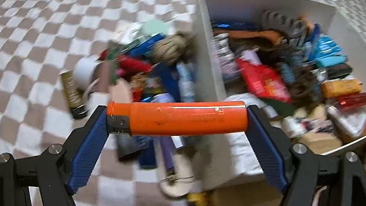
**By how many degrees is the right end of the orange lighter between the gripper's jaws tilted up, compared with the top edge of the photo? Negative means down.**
0

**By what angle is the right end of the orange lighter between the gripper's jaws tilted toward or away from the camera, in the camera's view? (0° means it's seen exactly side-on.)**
2 degrees toward

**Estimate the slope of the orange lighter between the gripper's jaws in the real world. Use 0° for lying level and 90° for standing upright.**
10 degrees

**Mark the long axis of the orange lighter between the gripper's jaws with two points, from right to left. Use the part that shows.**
(248, 117) and (105, 117)

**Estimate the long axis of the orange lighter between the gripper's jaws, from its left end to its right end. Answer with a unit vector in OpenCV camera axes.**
[1.00, -0.01, 0.01]

